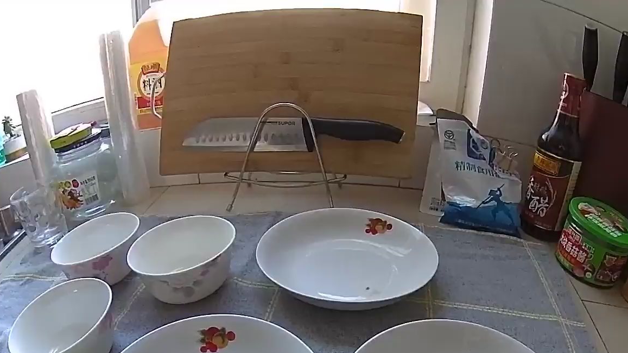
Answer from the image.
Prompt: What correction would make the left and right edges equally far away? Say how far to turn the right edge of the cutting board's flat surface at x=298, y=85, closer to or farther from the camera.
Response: turn it farther from the camera by 9 degrees

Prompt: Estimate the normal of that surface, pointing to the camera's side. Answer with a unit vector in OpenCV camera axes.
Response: (-0.11, -0.05, -0.99)

